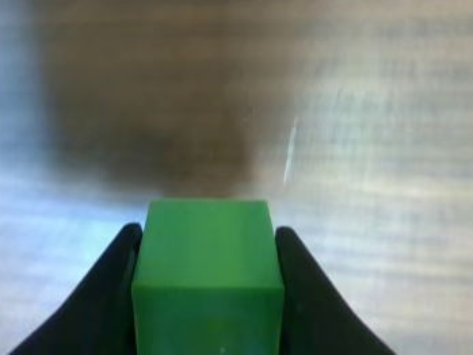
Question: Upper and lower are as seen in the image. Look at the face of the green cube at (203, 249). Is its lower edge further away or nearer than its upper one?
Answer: nearer

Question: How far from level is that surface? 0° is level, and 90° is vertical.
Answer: 82°

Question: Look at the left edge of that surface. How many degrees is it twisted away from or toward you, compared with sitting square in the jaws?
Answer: toward me by 1°

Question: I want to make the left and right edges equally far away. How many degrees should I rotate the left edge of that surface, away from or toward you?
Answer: turn it away from me by 2°

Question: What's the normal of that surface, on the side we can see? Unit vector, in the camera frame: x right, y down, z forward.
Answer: x=0.07, y=-0.80, z=-0.60

